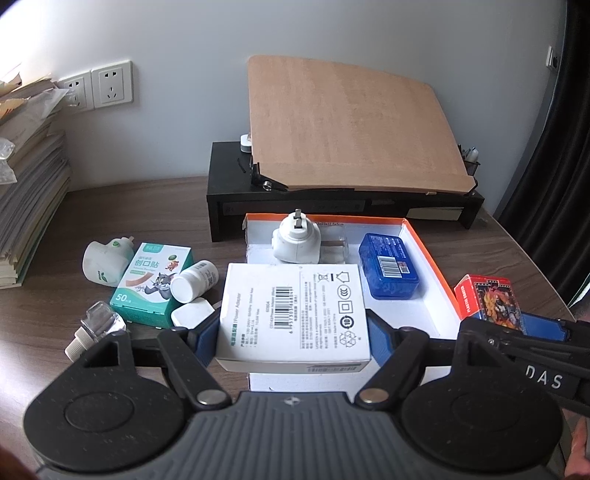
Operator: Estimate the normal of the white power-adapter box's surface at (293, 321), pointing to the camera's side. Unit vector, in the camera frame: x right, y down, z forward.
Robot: [0.00, -0.64, -0.77]
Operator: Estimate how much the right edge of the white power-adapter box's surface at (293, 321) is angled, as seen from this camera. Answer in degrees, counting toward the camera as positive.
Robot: 0
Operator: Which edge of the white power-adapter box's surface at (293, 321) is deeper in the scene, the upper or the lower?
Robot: the upper edge
